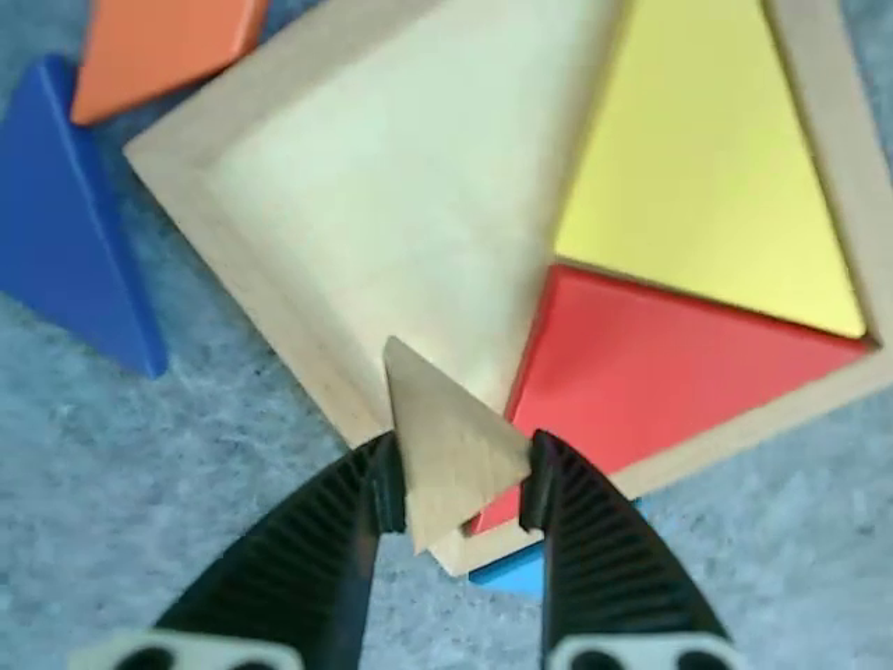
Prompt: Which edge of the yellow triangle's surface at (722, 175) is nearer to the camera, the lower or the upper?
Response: upper

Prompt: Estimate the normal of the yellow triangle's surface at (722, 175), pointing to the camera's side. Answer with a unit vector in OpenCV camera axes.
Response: [-0.02, 0.39, -0.92]

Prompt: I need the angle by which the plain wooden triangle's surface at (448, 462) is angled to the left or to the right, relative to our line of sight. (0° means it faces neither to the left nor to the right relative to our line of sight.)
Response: left by 11°

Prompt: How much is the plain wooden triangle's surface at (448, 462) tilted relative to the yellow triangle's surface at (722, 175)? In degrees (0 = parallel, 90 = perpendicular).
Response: 15°

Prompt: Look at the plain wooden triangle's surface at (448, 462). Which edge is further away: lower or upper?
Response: lower

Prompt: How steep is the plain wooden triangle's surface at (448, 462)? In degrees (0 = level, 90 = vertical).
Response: 14°

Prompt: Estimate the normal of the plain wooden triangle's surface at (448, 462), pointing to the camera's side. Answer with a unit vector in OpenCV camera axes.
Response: [-0.19, 0.20, -0.96]

